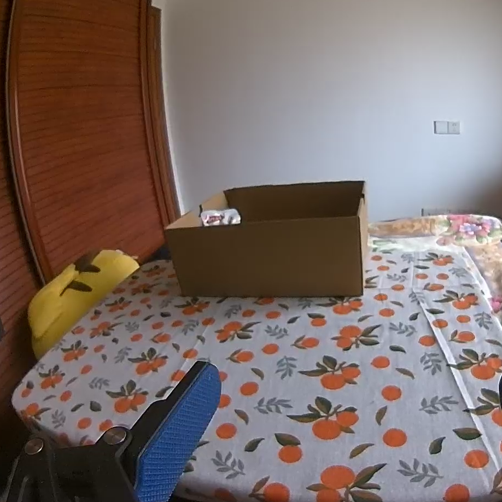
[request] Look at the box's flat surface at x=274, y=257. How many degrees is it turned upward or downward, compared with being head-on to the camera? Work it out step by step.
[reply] Normal (right, down, forward): x=-0.32, y=0.43, z=-0.84
Result: 28 deg down
